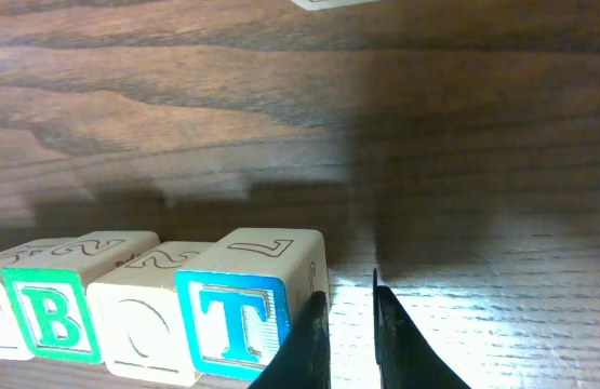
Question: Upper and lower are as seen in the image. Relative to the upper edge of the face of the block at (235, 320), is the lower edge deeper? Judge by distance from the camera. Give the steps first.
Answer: Normal (right, down, forward): [-0.32, 0.27, -0.91]
Result: yes

